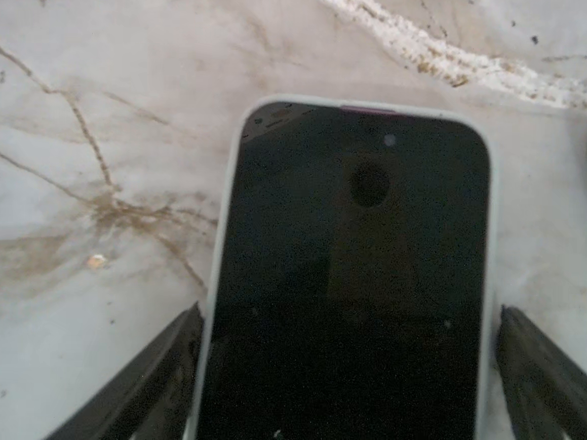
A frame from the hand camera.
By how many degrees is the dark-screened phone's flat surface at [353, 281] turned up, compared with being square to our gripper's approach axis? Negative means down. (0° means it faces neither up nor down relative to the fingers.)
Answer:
34
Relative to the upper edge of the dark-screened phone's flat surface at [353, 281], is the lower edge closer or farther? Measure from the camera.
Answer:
farther
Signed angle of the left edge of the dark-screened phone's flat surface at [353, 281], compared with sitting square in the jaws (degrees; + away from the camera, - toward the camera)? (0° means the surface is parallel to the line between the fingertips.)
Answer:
1
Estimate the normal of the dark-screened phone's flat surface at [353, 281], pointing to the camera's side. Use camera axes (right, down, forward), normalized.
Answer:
x=-0.17, y=0.11, z=-0.98
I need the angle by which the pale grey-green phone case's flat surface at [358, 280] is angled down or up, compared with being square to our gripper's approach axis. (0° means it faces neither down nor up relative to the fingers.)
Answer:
up by 34°
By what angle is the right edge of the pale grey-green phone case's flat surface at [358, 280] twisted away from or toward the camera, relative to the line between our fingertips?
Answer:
toward the camera by 1°
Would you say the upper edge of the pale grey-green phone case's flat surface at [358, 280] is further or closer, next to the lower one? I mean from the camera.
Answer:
closer
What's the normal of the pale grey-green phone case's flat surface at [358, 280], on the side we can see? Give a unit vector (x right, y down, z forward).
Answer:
x=-0.17, y=0.10, z=-0.98
